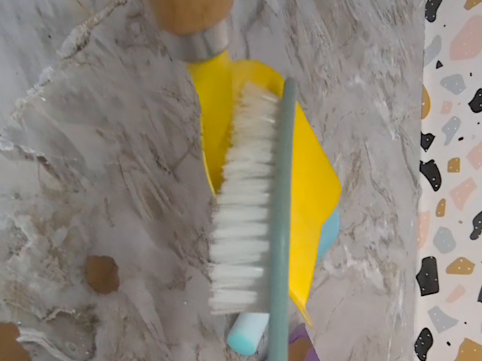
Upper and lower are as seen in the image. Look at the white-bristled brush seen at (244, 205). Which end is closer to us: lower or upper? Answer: The lower end.
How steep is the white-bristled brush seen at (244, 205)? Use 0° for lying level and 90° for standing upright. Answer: 15°.
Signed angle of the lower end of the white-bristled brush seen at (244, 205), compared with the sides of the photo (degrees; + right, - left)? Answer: -7
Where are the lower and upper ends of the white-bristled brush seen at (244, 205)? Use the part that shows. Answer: (230, 315) and (259, 85)
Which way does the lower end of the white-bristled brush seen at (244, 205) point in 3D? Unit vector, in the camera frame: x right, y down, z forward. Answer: [-0.12, 0.76, -0.64]
